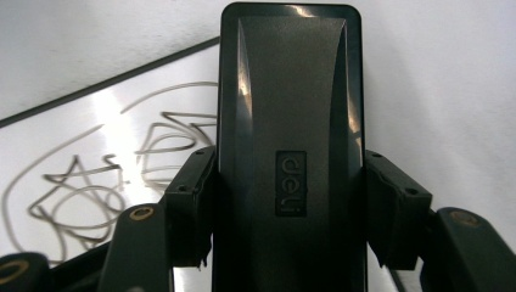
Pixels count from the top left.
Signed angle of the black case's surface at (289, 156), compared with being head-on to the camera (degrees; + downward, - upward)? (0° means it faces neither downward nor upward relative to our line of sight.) 0
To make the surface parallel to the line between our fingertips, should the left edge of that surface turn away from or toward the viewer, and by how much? 0 degrees
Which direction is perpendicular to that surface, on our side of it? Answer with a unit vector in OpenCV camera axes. [0.00, -0.04, -1.00]
